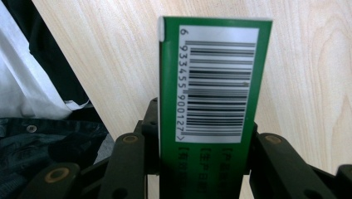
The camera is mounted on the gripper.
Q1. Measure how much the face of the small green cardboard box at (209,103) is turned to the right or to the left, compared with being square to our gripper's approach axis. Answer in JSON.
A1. {"direction": "none", "degrees": 0}

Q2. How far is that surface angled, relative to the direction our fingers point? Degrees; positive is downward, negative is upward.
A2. 1

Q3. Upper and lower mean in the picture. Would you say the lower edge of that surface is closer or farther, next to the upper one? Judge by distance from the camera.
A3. farther

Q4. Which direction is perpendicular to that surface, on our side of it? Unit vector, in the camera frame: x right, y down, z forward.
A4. x=0.00, y=0.33, z=-0.94

